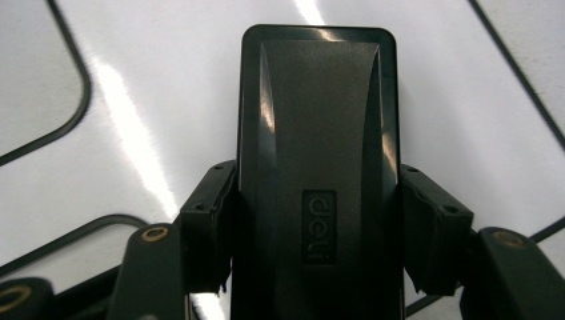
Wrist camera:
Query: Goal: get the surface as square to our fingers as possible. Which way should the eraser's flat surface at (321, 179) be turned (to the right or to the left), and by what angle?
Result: Turn it to the right by 1 degree
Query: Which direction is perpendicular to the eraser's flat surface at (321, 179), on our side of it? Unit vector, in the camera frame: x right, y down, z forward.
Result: (-0.01, -0.19, -0.98)
